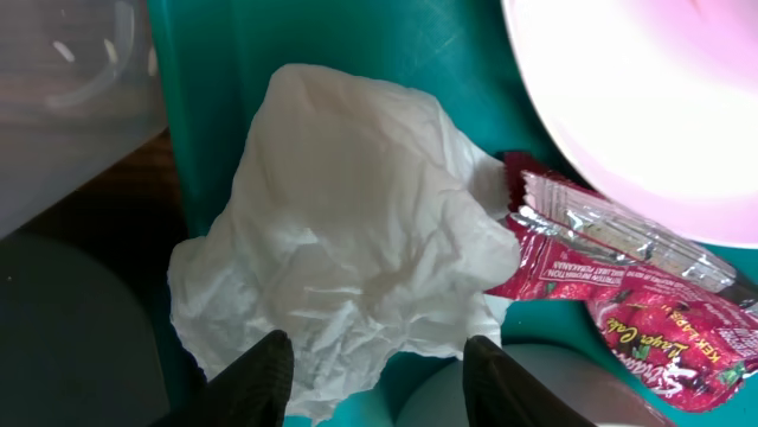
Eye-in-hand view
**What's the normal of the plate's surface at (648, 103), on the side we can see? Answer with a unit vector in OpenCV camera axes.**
(0.26, 0.22, -0.94)

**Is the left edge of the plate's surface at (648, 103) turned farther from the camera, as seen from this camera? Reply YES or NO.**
NO

